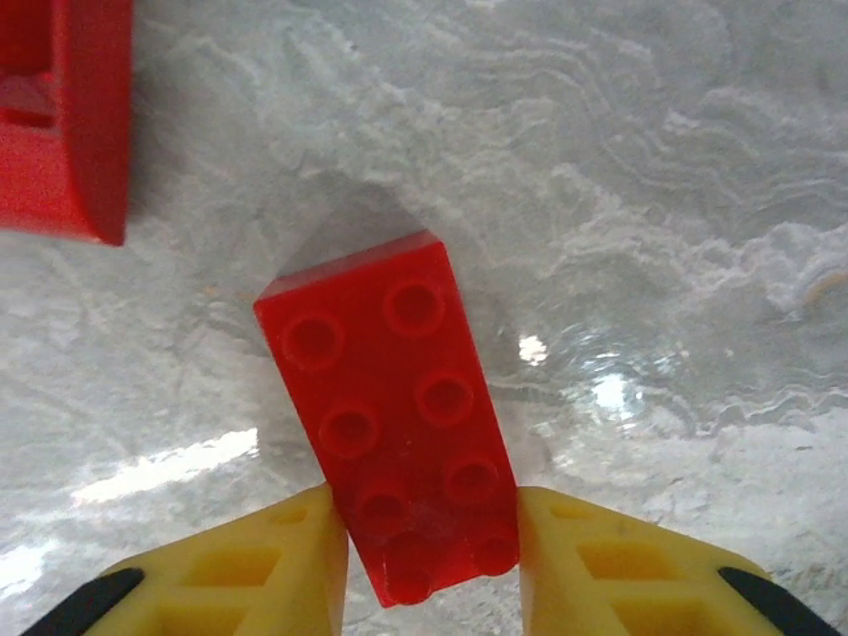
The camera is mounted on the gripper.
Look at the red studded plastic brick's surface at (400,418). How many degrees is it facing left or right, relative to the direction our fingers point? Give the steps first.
Normal (right, down, forward): (0.10, 0.24, -0.96)
Fingers: (0.00, -0.43, 0.91)
Result: 6 degrees right.

